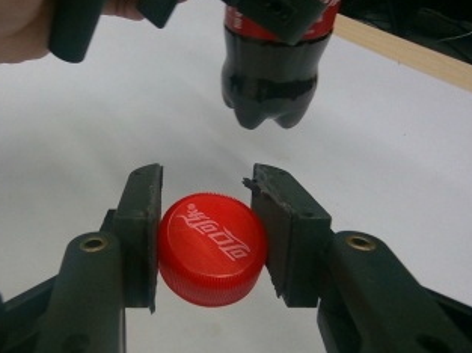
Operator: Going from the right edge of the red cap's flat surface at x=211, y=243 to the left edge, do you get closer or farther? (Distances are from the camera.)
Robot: Closer.
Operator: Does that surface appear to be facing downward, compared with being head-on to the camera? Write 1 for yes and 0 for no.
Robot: 0
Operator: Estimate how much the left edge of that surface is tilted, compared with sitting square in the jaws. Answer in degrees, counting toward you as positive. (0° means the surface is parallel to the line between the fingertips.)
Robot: 4
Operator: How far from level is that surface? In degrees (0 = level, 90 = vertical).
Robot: 7°.
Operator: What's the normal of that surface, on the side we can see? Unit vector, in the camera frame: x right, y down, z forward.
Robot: (0.21, -0.65, -0.73)
